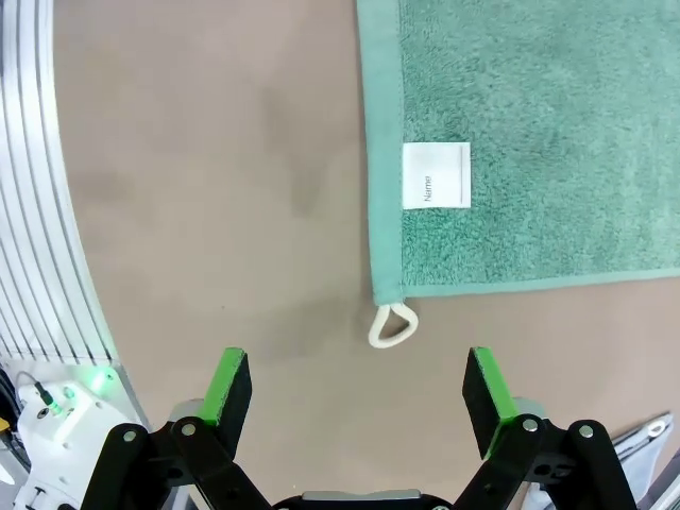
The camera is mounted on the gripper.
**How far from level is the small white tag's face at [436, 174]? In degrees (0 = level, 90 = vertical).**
1°

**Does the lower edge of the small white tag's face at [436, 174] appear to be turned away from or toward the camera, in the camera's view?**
away from the camera

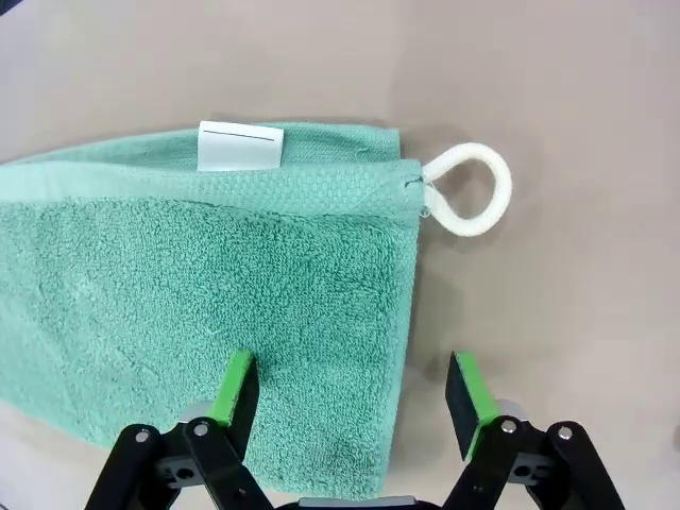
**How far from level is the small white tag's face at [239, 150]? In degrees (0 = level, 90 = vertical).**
8°

